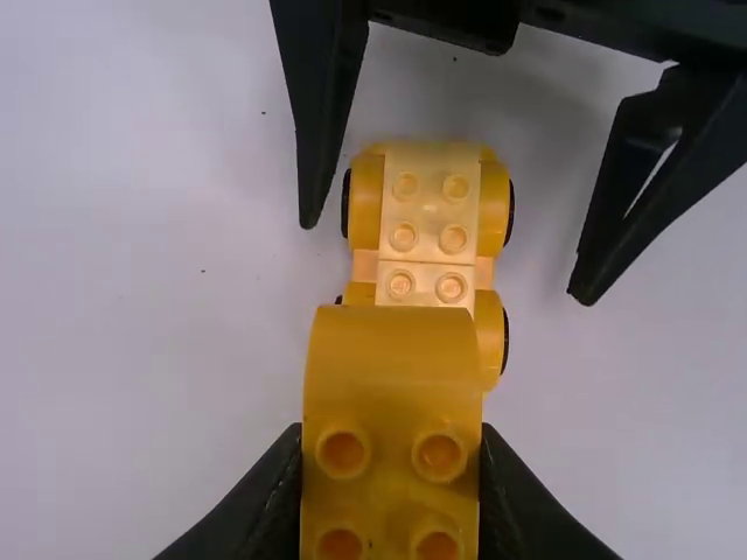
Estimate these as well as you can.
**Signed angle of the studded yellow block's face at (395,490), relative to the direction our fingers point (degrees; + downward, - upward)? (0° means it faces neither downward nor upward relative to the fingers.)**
-30

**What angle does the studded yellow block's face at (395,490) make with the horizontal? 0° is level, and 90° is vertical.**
2 deg

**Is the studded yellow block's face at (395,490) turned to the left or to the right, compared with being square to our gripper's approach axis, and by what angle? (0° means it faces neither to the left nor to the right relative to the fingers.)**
2 deg left

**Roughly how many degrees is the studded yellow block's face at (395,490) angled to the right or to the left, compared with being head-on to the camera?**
1 deg left

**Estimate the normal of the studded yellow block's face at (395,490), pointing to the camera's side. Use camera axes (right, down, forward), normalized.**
(-0.06, -0.08, -1.00)

